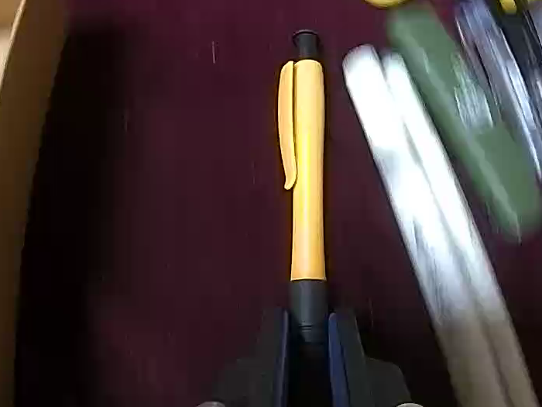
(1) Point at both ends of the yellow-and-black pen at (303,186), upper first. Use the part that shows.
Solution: (298,30) and (309,343)
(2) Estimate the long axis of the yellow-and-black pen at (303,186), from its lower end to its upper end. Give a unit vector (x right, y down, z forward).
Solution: [-0.01, -0.96, 0.29]
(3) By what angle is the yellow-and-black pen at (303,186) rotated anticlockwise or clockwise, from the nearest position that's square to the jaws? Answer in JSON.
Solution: {"direction": "anticlockwise", "degrees": 3}
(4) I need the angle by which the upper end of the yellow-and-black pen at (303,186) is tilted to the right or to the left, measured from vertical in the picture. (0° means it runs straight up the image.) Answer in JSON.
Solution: {"direction": "left", "degrees": 2}
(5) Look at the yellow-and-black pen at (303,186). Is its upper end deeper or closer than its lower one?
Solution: deeper
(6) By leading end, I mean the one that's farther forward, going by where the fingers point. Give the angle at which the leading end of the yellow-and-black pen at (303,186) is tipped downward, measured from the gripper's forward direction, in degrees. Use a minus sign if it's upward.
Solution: -57
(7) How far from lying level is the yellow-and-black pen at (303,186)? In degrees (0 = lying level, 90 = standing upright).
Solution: 0 degrees
